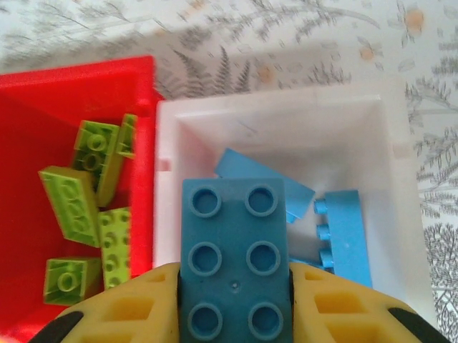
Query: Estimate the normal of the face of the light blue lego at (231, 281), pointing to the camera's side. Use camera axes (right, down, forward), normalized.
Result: x=-0.06, y=-0.19, z=-0.98
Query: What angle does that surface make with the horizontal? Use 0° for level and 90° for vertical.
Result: 8 deg.
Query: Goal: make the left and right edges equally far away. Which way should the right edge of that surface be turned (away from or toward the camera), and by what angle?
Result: Turn it away from the camera by 3 deg.
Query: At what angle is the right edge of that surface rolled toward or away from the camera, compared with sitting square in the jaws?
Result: Toward by 3 deg.
